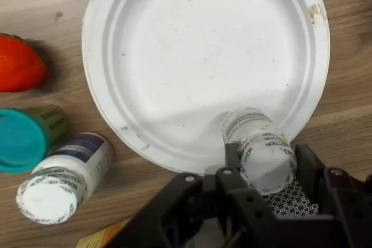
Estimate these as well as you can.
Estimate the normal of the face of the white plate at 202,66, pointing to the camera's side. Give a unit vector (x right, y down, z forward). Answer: (-0.01, 0.30, -0.95)
